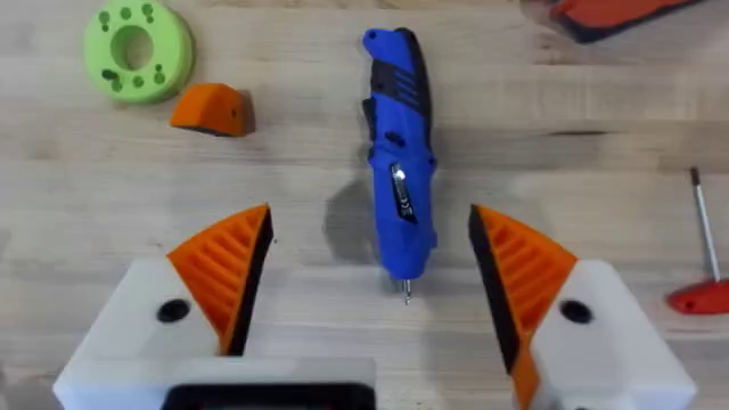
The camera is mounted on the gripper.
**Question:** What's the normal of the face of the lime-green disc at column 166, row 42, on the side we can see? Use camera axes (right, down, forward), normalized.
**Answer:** [-0.07, 0.09, -0.99]

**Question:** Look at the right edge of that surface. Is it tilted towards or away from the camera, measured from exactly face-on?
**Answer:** towards the camera

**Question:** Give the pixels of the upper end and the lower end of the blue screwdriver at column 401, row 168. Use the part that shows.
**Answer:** column 397, row 27 and column 405, row 303

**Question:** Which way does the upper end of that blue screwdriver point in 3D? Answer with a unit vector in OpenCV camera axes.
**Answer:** [-0.03, -1.00, -0.05]

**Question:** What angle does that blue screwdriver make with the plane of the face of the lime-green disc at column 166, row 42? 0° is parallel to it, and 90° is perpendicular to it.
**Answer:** 2°

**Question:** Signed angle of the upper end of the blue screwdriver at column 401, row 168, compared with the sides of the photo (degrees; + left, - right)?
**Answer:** 2

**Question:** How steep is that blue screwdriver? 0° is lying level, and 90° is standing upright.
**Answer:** 3°

